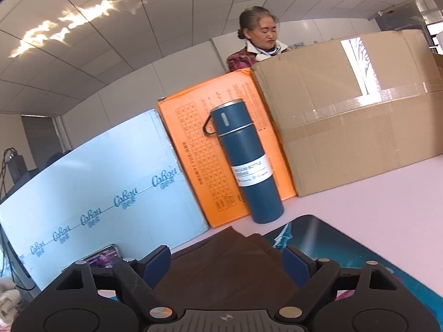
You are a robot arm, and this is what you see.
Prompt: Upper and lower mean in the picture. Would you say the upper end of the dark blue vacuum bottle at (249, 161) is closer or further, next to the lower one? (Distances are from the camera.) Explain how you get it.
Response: Ends: upper (226, 102); lower (269, 222)
Axis, lower to upper (right, down, forward): (-0.36, -0.91, -0.19)
Result: closer

